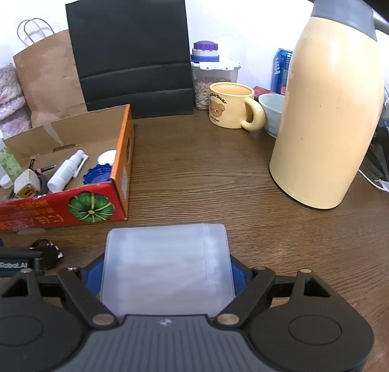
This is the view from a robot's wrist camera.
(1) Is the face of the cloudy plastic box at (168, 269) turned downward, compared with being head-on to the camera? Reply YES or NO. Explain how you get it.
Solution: Normal (right, down, forward): [0.04, -0.68, -0.73]
Result: NO
